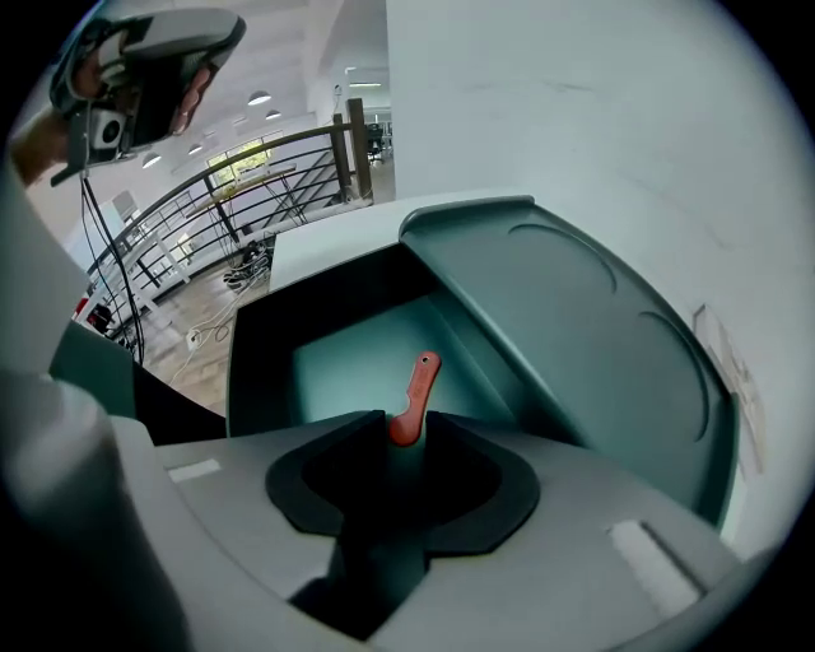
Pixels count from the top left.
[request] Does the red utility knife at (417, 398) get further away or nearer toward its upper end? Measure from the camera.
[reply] further away
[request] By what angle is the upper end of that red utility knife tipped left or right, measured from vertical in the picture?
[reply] right by 18°
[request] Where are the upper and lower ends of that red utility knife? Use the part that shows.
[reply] (431, 351) and (400, 446)
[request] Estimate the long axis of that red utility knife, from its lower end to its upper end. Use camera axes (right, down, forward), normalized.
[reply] (0.32, -0.83, 0.46)
